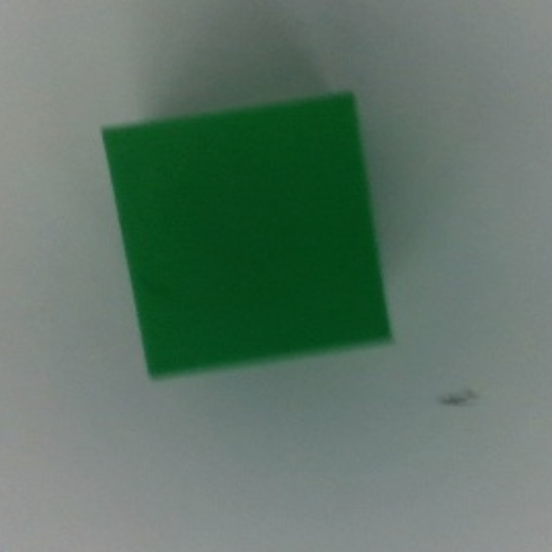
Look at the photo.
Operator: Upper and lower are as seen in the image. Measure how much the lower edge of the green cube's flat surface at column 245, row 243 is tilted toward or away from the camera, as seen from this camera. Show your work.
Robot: Normal (right, down, forward): x=0.02, y=0.09, z=-1.00
Result: 3° away from the camera
